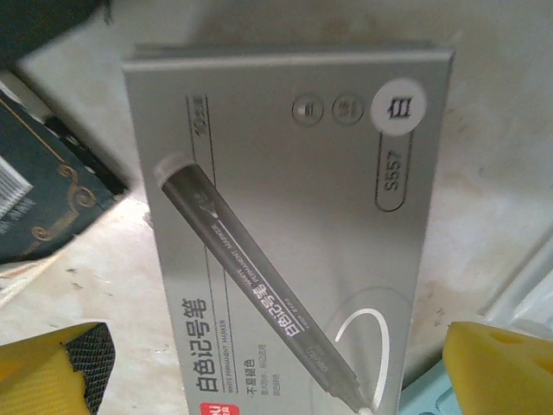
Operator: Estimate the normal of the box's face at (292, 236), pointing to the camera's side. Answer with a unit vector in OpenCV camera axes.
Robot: [-0.04, 0.39, -0.92]
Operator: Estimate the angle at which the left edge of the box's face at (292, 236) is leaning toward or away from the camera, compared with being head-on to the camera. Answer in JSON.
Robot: {"direction": "none", "degrees": 0}
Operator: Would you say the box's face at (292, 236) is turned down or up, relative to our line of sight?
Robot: down
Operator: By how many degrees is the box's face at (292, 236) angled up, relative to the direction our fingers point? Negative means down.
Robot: 2
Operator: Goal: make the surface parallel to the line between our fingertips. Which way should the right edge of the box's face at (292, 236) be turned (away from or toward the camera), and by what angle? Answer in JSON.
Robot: {"turn": "away", "degrees": 3}
